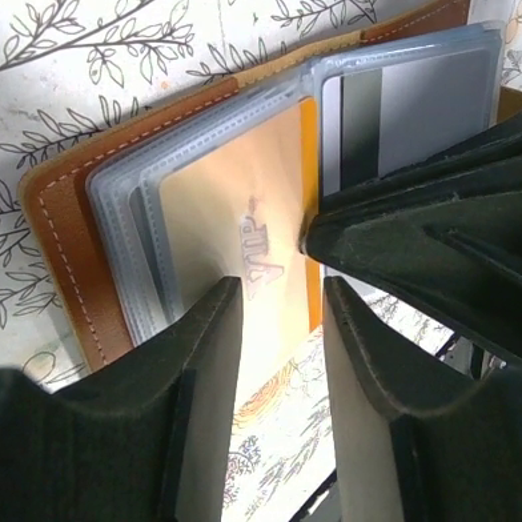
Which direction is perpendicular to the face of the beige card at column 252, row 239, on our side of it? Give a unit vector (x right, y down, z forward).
(0.71, 0.40, -0.58)
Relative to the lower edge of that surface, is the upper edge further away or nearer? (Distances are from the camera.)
Nearer.
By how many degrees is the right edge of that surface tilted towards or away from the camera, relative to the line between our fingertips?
48 degrees away.
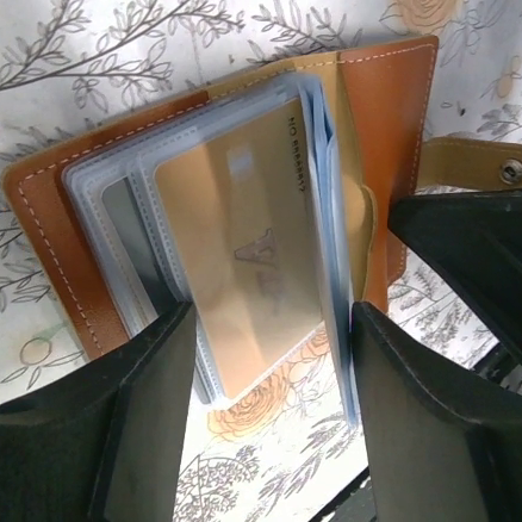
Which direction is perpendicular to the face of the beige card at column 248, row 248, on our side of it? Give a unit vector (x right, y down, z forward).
(0.58, 0.35, -0.74)
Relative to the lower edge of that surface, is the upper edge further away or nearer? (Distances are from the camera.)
Nearer.
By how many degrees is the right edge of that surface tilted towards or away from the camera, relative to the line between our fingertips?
38 degrees away.
